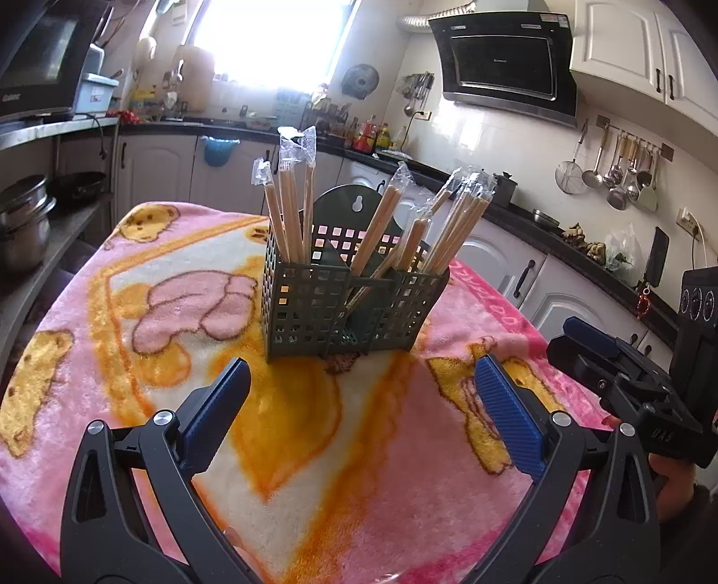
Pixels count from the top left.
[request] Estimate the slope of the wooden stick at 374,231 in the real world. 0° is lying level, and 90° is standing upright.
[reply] 67°
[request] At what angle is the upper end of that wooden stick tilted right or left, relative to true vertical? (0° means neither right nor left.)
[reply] right by 7°
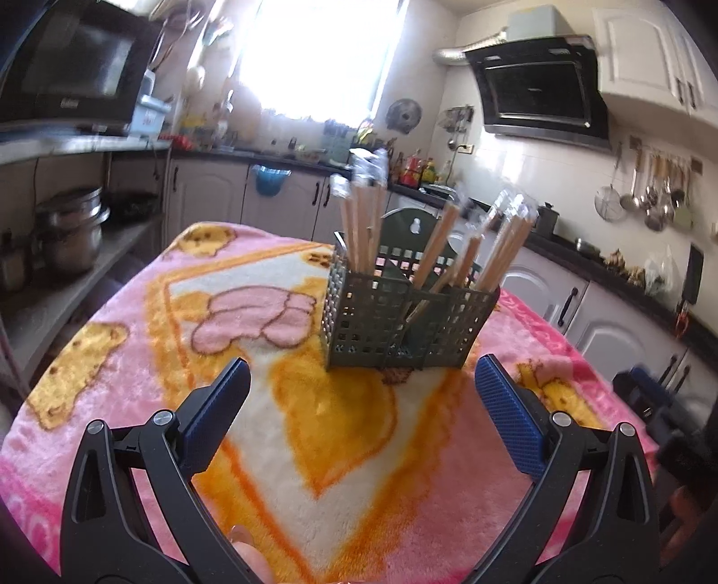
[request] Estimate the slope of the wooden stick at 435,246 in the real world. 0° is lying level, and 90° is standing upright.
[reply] 69°
